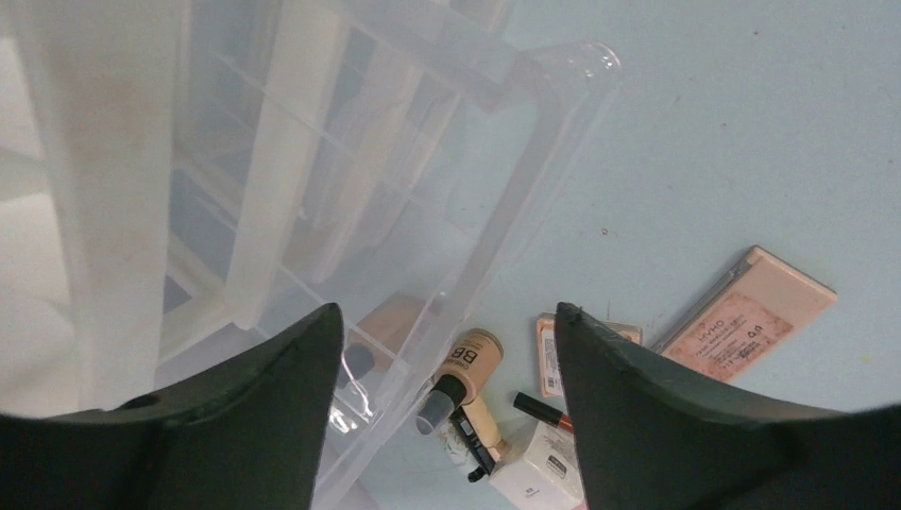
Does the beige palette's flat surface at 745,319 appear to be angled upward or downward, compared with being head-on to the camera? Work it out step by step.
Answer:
Normal (right, down, forward): x=-0.46, y=0.40, z=-0.79
Result: Down
